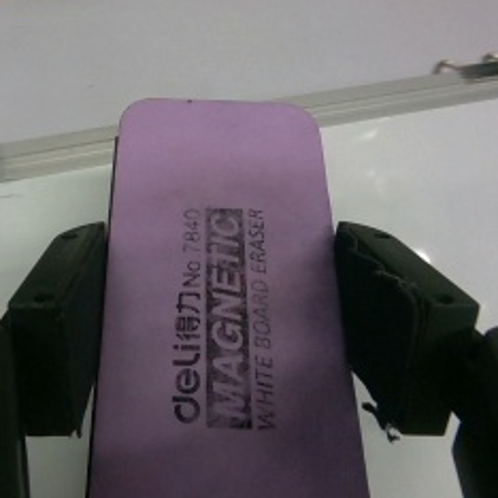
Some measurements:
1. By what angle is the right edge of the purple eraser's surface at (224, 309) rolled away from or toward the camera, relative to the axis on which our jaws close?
2° away from the camera
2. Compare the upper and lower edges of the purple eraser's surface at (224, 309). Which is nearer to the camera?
the lower edge
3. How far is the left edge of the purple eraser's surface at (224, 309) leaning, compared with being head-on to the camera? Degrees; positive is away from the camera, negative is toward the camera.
-8
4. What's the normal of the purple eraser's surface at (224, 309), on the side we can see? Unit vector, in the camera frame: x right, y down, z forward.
(0.18, -0.41, -0.89)
